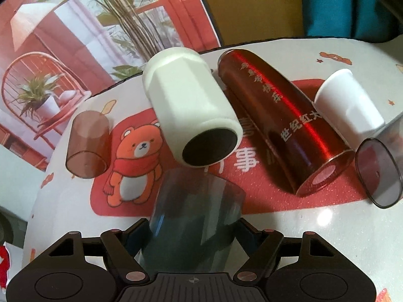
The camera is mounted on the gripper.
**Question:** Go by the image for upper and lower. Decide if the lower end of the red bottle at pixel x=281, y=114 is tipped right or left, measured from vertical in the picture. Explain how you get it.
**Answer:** Ends: lower x=328, y=184; upper x=223, y=52
Result: Right

